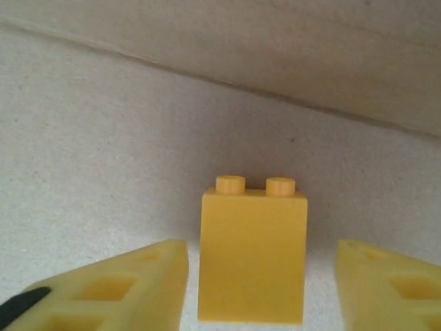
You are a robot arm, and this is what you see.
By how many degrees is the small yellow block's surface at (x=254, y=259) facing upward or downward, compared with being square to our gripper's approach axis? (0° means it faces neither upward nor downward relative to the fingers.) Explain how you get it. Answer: Normal (right, down, forward): [-0.10, 0.00, -1.00]
Fingers: [0.11, -0.52, 0.85]
Result: upward by 31°
